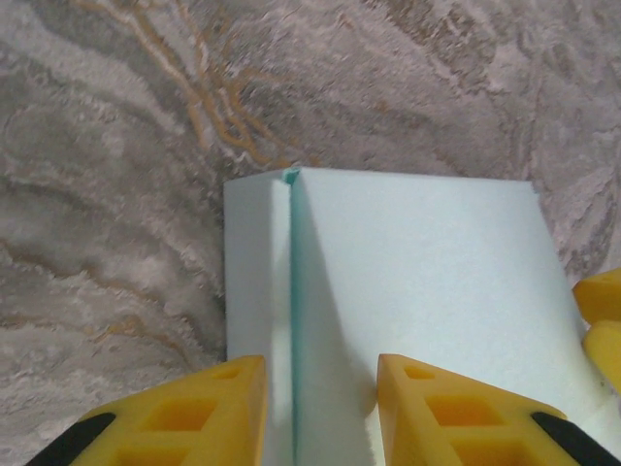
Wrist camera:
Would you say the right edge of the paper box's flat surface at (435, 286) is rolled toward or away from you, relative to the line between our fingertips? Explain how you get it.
Normal (right, down, forward): (0.54, -0.29, -0.79)
Line between the fingertips: (1.00, 0.00, -0.03)
Result: Away from me.
